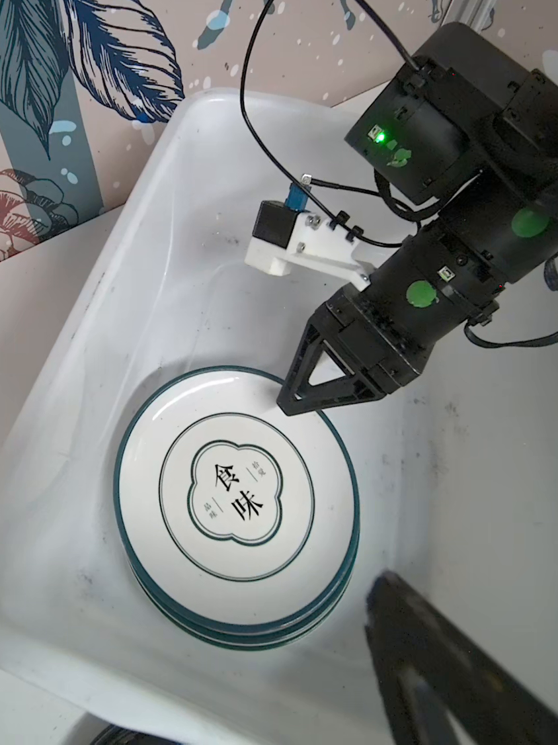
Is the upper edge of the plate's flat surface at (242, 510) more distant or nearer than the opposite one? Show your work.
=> Normal (right, down, forward): [0.24, -0.45, -0.86]
Result: More distant
